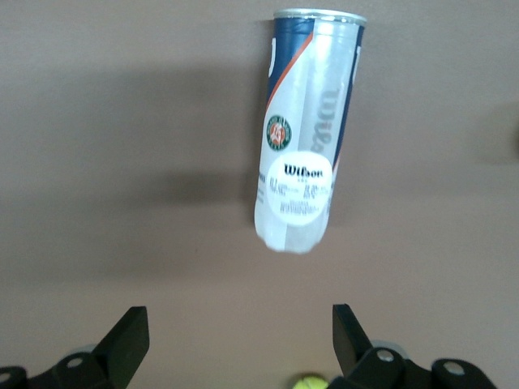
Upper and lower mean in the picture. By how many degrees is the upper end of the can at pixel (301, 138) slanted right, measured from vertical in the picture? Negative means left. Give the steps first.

Ends: upper (316, 9); lower (288, 252)
Result: 7

